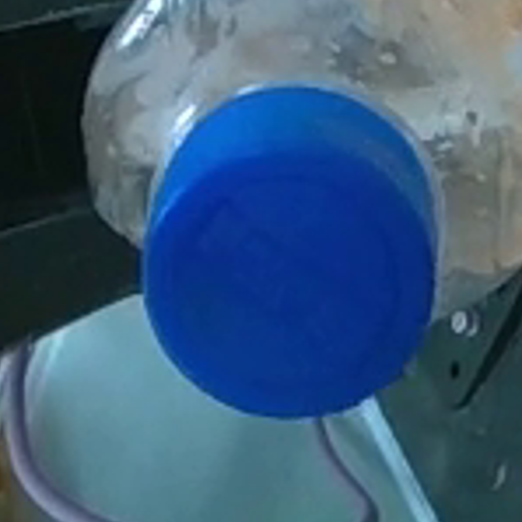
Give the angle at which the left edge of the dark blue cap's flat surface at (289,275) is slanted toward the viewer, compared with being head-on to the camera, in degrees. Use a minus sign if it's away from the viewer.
-6
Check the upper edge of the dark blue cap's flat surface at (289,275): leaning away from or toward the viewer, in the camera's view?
Toward.
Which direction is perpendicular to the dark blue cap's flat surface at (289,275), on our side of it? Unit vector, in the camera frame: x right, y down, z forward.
[-0.11, 0.32, -0.94]
